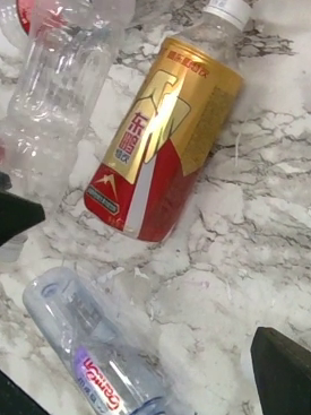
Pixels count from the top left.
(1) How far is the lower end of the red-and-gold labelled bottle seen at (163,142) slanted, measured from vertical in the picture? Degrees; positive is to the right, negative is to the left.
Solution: -24
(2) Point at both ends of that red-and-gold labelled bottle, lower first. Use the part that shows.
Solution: (123,233) and (207,44)
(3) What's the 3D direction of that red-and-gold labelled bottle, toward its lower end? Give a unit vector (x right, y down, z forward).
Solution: [-0.41, 0.90, 0.16]
